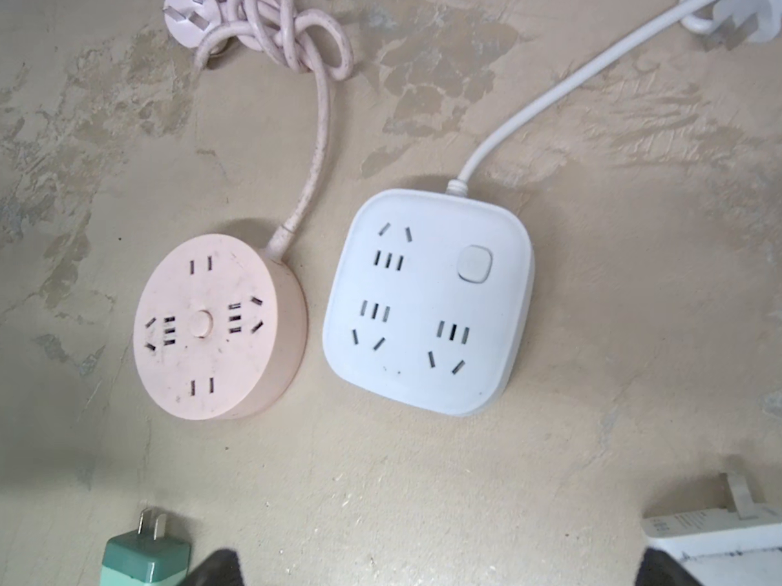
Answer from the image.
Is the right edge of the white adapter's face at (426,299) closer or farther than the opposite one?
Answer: closer
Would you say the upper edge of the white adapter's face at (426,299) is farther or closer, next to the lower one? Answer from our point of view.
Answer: farther
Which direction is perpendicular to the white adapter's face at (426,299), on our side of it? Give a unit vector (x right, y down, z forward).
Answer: (-0.38, -0.22, -0.90)
